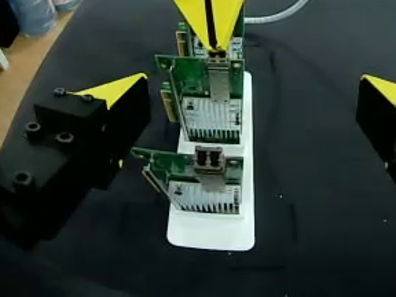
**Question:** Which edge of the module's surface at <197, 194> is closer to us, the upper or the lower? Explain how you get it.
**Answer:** Normal (right, down, forward): (-0.05, 0.88, -0.48)
Result: upper

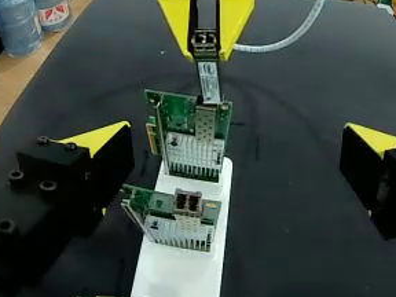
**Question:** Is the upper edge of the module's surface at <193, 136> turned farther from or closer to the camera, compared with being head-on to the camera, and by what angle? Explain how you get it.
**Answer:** Normal (right, down, forward): (-0.19, 0.82, -0.54)
Result: closer by 55 degrees

